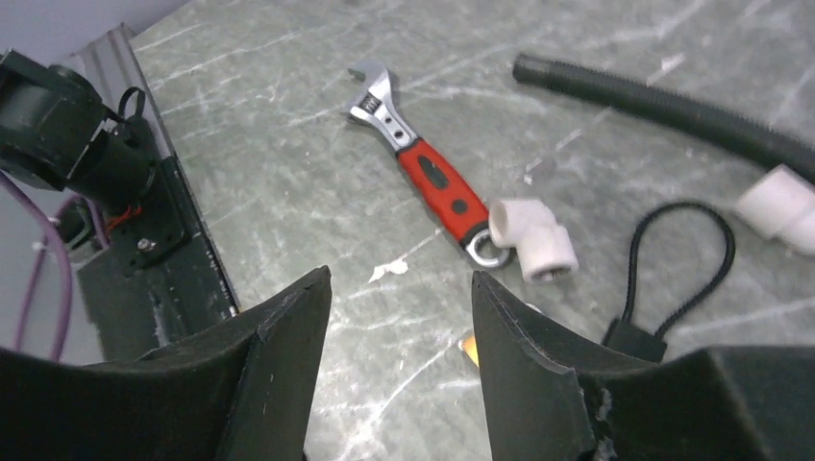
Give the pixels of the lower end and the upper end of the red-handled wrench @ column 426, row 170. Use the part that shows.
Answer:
column 502, row 265 and column 346, row 71
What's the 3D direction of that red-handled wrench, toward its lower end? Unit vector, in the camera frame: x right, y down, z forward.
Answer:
x=0.50, y=0.72, z=-0.48
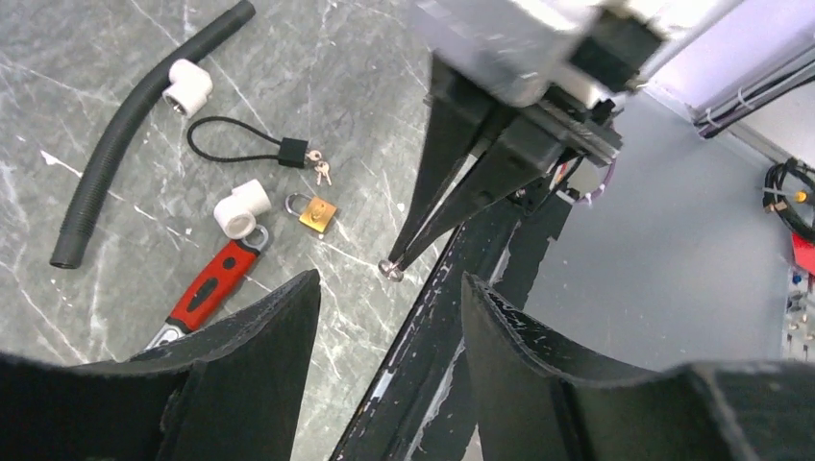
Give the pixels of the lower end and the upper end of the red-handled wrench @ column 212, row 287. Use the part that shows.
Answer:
column 153, row 354 and column 264, row 228
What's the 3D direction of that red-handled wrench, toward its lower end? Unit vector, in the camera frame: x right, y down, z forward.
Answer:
x=-0.51, y=0.74, z=-0.43
